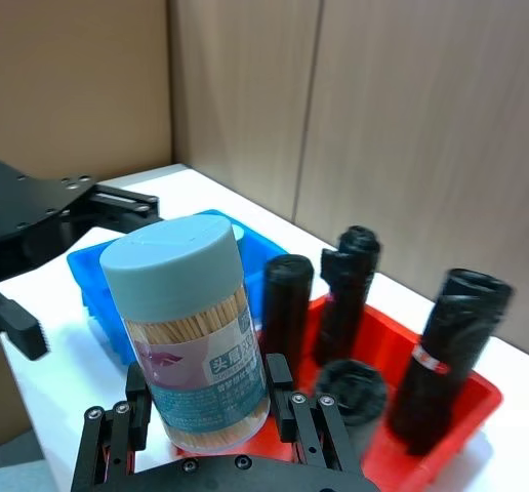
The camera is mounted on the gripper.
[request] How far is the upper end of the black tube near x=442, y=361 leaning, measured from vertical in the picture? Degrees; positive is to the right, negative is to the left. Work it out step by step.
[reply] Ends: upper x=480, y=273; lower x=403, y=449
Result: 24
